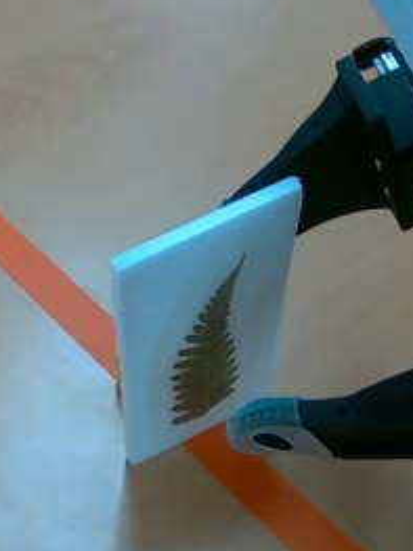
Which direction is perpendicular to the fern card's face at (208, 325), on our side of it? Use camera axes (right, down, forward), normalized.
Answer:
x=0.50, y=0.62, z=-0.60
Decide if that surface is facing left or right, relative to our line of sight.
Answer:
Right
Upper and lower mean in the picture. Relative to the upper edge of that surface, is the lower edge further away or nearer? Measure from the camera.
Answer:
Further away
